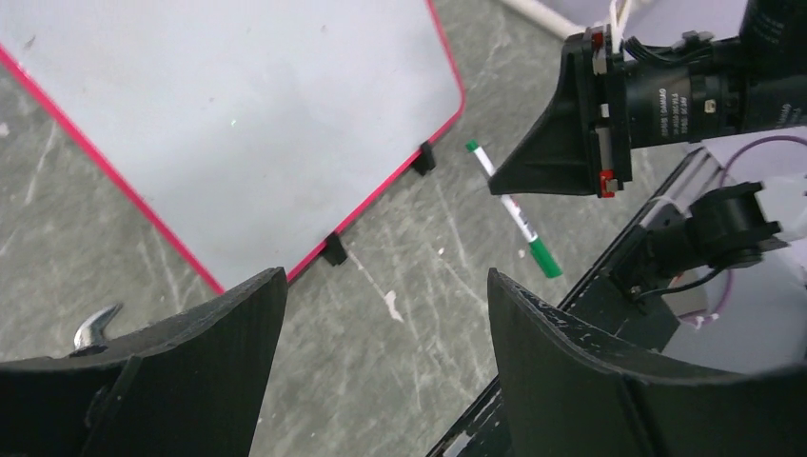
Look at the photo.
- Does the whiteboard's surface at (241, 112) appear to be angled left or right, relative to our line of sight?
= right
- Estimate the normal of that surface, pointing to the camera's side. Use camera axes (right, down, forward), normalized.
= x=0.69, y=0.08, z=-0.72
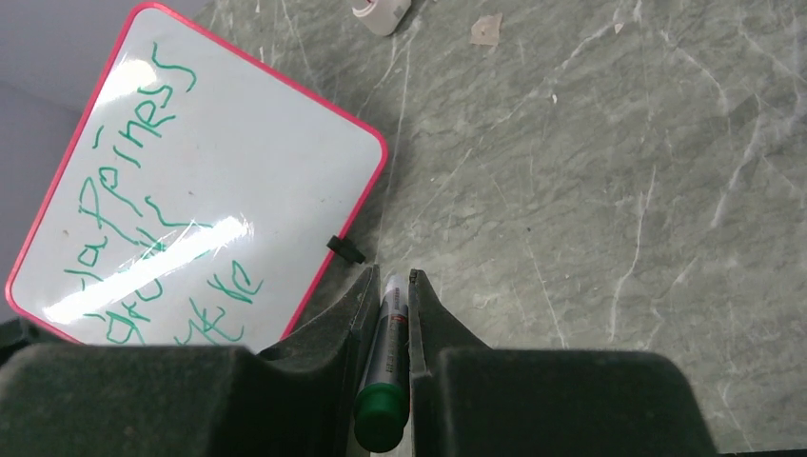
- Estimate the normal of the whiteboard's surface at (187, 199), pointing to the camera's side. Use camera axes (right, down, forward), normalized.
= x=-0.06, y=0.12, z=-0.99
